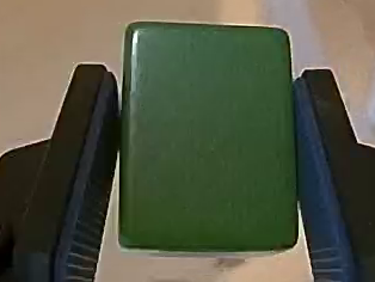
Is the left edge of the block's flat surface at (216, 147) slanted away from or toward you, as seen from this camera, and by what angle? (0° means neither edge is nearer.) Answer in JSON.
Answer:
{"direction": "toward", "degrees": 2}
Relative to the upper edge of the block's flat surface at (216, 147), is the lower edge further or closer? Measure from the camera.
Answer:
Closer.
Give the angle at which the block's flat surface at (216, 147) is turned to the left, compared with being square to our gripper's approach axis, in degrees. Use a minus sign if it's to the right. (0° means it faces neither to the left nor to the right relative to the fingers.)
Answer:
0
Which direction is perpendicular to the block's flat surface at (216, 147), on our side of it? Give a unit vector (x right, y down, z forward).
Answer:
[0.00, -0.18, -0.98]
